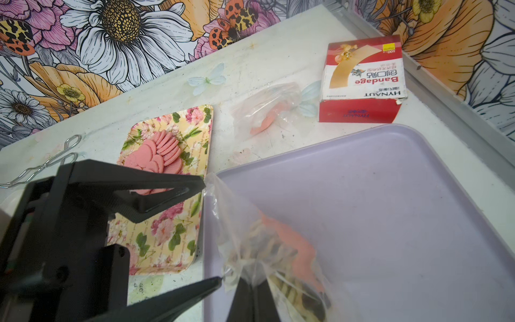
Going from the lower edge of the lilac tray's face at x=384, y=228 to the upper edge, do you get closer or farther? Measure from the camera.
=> Farther.
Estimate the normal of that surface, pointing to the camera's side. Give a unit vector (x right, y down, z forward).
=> (-0.23, -0.53, -0.82)
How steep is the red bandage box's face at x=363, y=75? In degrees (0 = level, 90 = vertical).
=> 1 degree.
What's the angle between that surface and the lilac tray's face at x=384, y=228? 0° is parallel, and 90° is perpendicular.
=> 1 degree.
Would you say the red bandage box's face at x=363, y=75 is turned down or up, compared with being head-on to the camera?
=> Up.
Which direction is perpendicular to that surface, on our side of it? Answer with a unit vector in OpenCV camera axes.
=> (-0.25, -0.51, -0.82)
